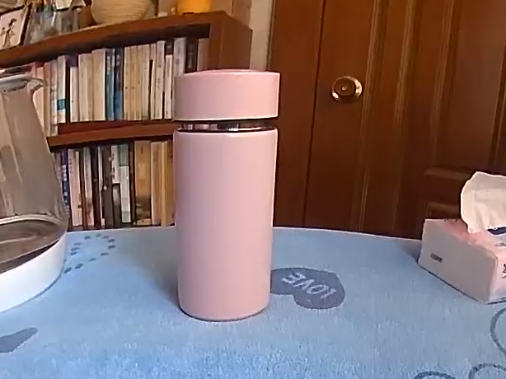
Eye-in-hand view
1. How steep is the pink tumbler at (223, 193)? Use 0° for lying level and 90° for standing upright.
90 deg
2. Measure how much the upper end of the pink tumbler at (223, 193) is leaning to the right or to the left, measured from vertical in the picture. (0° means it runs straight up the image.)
right by 2 deg
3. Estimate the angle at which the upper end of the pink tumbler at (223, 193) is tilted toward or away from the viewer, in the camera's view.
toward by 14 deg
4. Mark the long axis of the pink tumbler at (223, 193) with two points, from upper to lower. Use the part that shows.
(230, 69) and (220, 320)
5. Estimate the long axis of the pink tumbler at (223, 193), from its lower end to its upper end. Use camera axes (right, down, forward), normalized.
(0.04, -0.98, -0.21)
